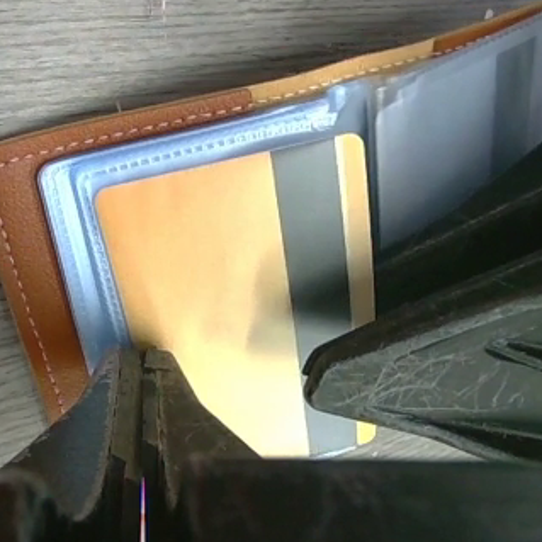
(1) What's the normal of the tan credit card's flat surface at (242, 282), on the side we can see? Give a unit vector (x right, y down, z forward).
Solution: (0.39, 0.33, -0.86)
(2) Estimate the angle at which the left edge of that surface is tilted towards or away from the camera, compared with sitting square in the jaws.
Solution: Towards by 13 degrees.
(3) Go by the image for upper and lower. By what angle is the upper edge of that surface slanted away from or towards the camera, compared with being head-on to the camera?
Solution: Towards by 21 degrees.
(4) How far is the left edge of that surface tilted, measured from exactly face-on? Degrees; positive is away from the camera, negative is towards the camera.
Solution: -22
